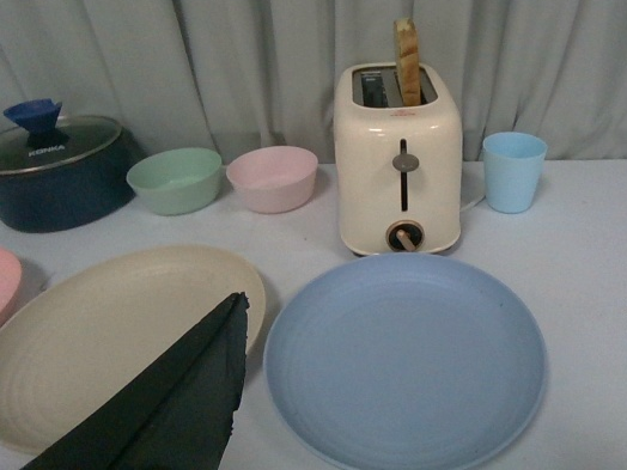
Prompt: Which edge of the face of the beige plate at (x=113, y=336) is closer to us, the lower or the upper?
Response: lower

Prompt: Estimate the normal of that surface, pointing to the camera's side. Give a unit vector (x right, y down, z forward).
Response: (-0.05, -0.79, -0.60)

